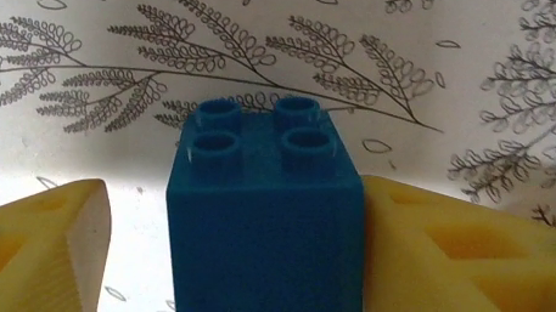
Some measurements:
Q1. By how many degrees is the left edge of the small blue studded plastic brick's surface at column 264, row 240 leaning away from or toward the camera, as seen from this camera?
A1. 6° toward the camera.

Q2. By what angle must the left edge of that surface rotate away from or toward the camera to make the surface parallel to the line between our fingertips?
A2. 0°.

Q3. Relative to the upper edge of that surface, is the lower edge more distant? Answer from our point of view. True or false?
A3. True.

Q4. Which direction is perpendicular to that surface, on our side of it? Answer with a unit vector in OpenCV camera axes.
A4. (0.12, 0.41, -0.90)

